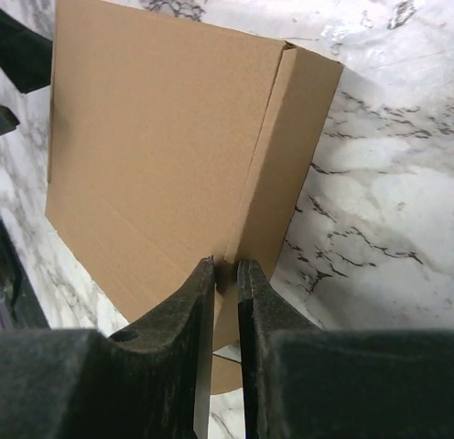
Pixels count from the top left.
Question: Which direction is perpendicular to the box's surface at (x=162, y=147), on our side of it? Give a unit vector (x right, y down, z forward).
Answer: x=-0.72, y=0.13, z=-0.68

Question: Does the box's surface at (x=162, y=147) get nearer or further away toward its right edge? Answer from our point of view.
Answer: nearer

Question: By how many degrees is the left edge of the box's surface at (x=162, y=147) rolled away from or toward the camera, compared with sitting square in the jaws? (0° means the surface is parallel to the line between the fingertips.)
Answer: away by 44 degrees

